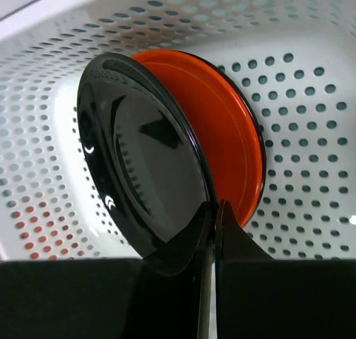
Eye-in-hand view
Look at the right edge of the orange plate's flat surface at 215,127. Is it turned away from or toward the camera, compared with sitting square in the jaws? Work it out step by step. Normal (right, down, forward): (-0.58, 0.28, -0.77)
Line between the fingertips: (0.98, -0.01, -0.18)
Result: toward the camera
